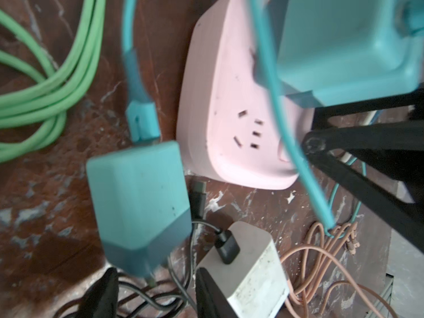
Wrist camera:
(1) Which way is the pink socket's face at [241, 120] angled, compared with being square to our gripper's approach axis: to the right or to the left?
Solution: right
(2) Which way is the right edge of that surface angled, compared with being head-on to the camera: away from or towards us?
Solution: away
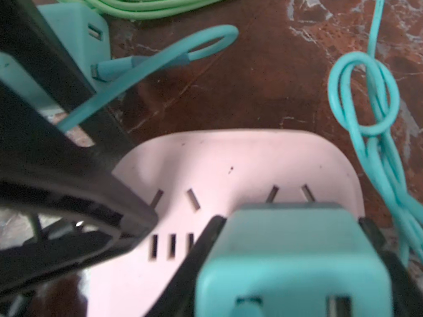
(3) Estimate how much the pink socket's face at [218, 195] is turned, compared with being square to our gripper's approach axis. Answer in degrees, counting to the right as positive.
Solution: 3
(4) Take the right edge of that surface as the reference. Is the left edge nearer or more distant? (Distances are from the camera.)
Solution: more distant
